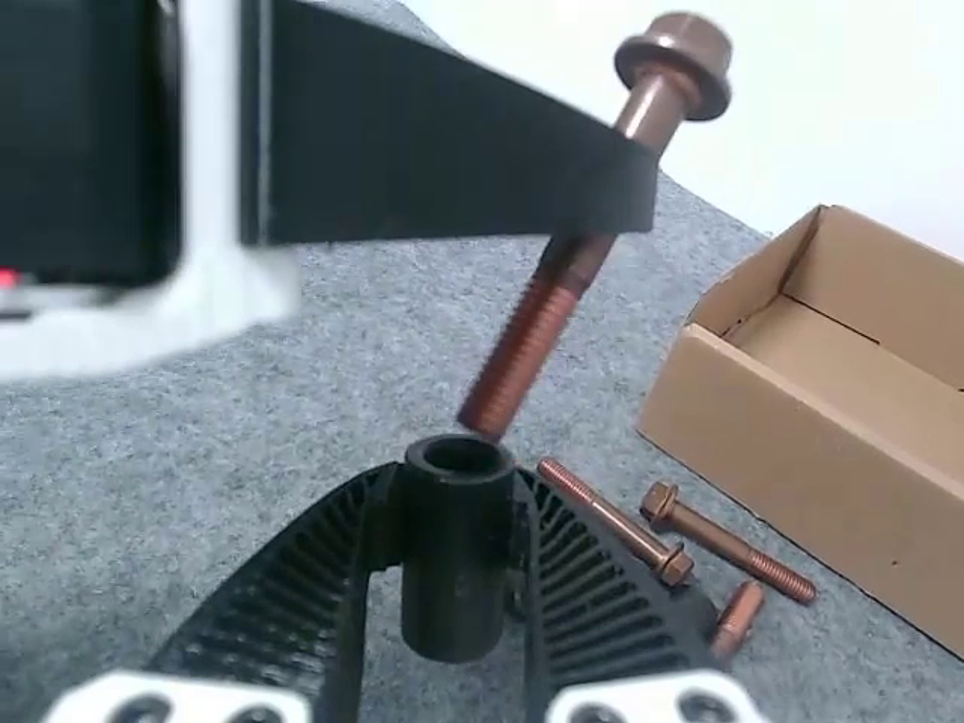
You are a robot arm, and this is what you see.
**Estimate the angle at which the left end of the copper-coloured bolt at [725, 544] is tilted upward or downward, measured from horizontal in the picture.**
31 degrees up

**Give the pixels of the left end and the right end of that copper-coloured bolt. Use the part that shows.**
[644, 496] and [815, 597]

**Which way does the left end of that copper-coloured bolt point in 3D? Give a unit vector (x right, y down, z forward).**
(-0.85, -0.50, 0.15)

